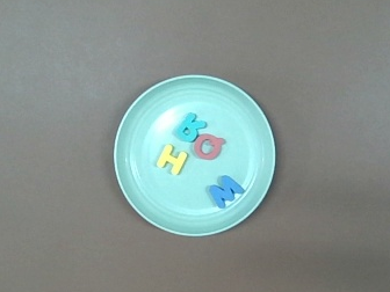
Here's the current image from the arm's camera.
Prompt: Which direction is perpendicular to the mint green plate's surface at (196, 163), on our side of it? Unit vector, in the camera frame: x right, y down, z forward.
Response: x=-0.04, y=0.05, z=-1.00

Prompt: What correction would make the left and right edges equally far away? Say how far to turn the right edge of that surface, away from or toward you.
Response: turn it 2° away from me

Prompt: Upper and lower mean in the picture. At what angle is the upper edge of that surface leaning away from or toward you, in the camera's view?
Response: 5° toward me

